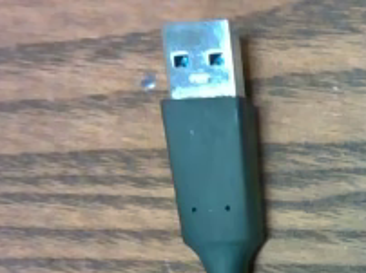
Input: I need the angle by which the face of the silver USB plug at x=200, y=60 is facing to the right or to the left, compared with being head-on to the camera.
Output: 25 deg left
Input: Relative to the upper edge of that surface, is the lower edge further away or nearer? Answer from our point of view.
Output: Nearer
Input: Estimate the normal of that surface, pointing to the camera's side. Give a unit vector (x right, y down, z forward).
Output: x=-0.43, y=-0.24, z=-0.87
